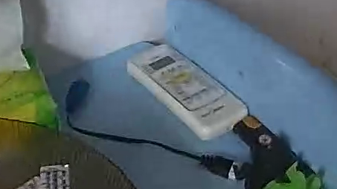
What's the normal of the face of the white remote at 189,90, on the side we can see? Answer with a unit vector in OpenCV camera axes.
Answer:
x=-0.07, y=-0.76, z=-0.64
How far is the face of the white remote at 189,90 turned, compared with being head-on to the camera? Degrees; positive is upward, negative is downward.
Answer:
50
